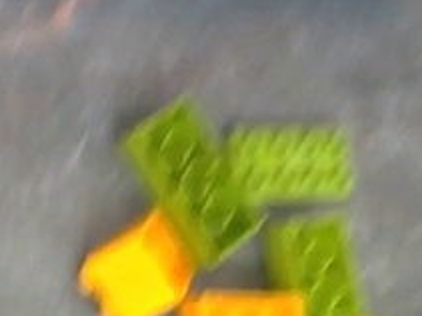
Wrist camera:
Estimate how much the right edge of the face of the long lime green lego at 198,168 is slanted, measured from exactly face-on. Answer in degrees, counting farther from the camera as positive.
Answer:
27
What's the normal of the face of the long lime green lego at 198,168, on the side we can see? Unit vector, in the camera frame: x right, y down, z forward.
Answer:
[0.46, -0.14, -0.88]
